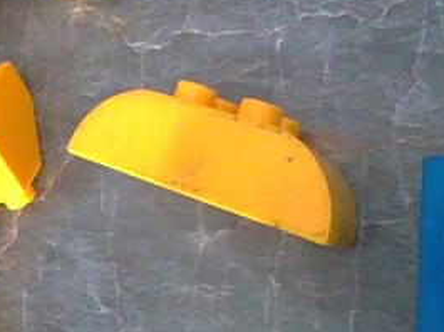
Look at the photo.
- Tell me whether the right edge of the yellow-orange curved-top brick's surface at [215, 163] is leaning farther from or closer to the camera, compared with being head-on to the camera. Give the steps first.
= Normal (right, down, forward): x=-0.34, y=-0.13, z=-0.93
Result: closer
